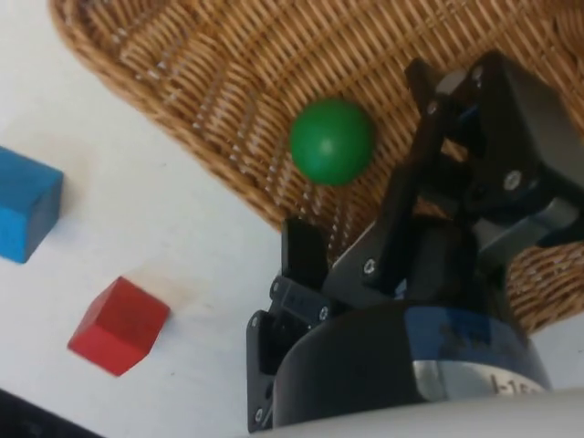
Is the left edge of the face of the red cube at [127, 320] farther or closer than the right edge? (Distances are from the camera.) Closer
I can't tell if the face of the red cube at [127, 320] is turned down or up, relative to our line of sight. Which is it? Up
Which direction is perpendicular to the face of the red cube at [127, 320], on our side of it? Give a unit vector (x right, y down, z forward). x=0.65, y=-0.52, z=-0.55
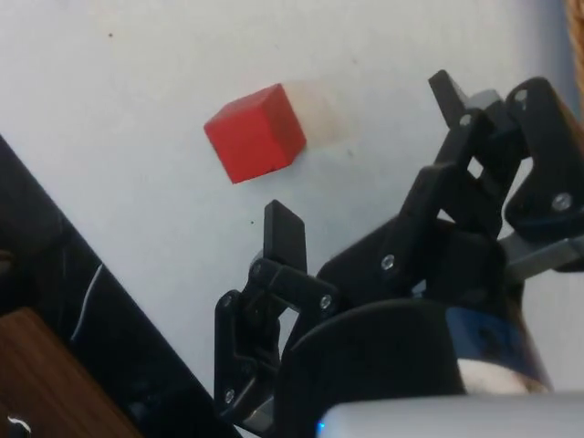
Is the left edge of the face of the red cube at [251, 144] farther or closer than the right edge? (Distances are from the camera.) Farther
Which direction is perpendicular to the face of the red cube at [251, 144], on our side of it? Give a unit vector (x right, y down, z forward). x=-0.26, y=0.51, z=-0.82
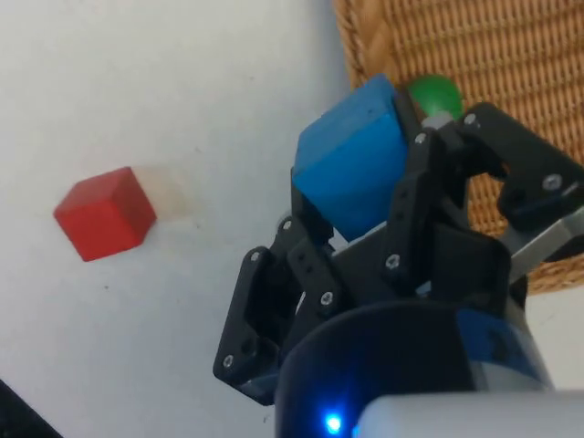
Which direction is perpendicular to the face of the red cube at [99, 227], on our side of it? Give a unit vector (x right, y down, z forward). x=-0.03, y=0.53, z=-0.85
